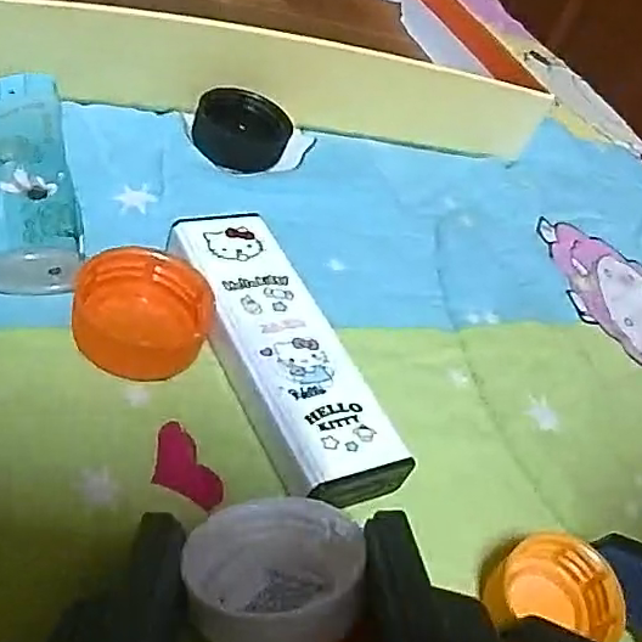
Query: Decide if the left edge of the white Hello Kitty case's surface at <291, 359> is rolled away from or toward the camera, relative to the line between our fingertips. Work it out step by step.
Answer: Normal (right, down, forward): x=0.31, y=-0.68, z=-0.66
Line between the fingertips: x=1.00, y=0.01, z=0.07
Result: Toward the camera.
